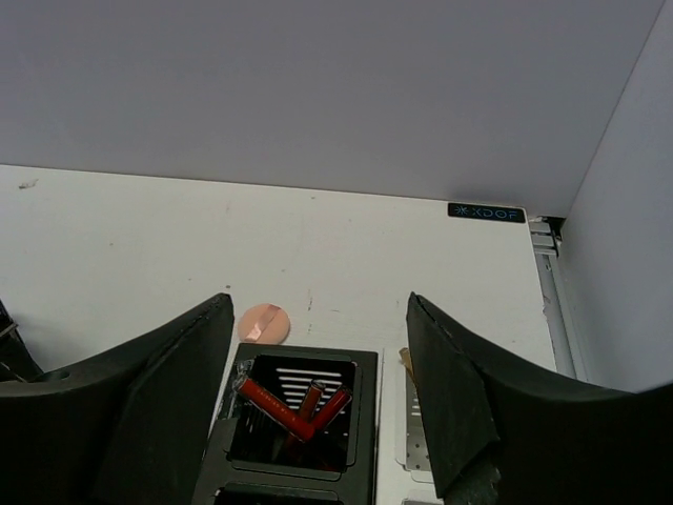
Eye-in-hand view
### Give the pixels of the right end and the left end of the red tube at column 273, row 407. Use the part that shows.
column 312, row 437 and column 236, row 378

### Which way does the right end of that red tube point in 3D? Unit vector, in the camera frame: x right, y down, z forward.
[0.77, 0.64, 0.07]

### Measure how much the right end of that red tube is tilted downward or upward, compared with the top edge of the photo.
38° down

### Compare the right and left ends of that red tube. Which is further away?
right

